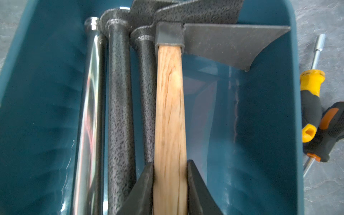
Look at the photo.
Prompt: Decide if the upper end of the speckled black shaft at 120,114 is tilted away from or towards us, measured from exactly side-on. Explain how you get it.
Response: Ends: upper 117,23; lower 123,212
Axis, lower to upper (right, down, forward): [-0.15, -0.96, 0.24]
Result: Away.

